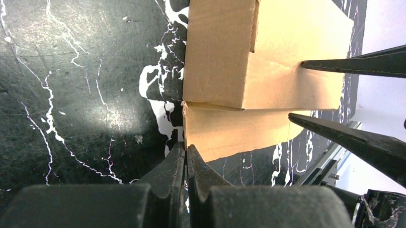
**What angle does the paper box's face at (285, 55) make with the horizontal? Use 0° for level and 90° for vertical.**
2 deg.

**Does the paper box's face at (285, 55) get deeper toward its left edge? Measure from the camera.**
No.

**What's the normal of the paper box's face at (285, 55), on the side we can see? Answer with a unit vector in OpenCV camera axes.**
(0.69, 0.17, -0.70)

